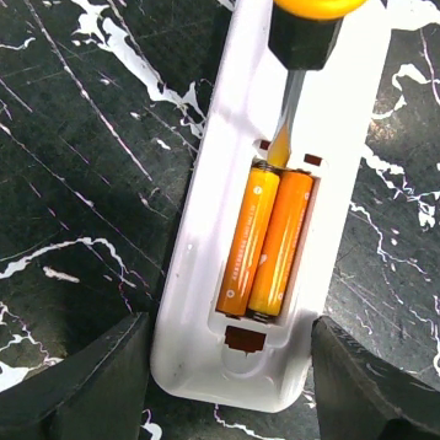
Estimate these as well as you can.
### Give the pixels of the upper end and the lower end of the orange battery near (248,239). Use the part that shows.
(269,163) and (228,314)

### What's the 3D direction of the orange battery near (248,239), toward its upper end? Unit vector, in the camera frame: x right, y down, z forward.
[0.27, -0.96, 0.06]

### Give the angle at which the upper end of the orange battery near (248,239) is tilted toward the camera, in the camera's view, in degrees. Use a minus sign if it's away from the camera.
-2

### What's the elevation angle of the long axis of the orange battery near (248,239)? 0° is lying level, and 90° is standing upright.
1°.

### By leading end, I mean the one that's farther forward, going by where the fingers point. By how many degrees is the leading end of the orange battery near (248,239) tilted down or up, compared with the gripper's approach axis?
Up by 42°.

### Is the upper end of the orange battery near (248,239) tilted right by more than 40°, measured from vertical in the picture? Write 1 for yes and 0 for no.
0

